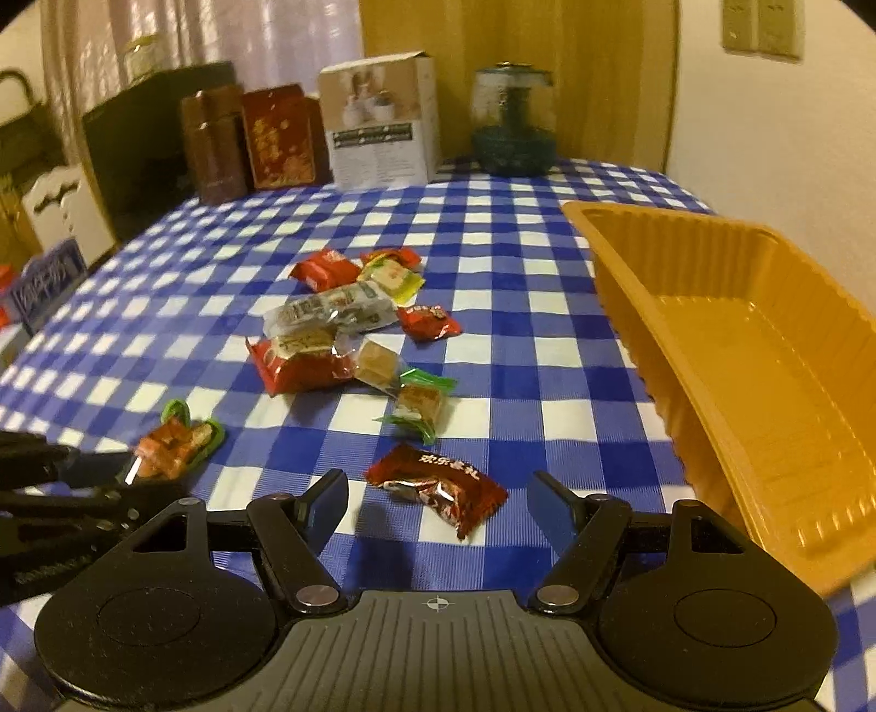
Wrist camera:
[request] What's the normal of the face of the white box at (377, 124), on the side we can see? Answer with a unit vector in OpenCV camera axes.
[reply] x=-0.15, y=0.64, z=-0.75
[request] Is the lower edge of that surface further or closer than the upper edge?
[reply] further
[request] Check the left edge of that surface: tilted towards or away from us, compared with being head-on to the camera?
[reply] away from us
